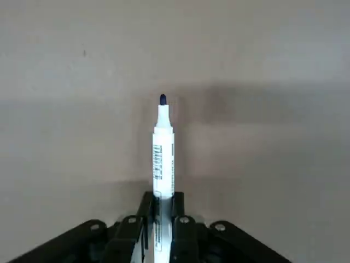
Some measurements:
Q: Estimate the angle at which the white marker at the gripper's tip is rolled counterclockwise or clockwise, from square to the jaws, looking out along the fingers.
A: 1 degree clockwise
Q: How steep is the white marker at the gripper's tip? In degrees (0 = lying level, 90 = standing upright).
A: 9 degrees
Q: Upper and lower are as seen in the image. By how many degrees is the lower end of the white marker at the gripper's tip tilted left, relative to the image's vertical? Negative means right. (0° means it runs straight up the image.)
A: 0
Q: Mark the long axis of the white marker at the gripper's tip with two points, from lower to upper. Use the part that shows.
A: 163,262 and 164,94
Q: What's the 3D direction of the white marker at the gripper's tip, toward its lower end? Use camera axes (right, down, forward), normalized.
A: (-0.01, 1.00, 0.03)
